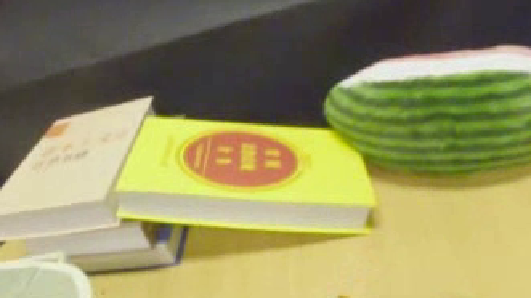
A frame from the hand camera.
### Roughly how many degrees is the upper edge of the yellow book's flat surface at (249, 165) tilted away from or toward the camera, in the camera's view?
58° away from the camera.

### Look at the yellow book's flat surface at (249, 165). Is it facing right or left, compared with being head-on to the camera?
Right.

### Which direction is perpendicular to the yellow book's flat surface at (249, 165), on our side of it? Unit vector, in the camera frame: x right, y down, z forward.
[0.09, -0.86, -0.49]

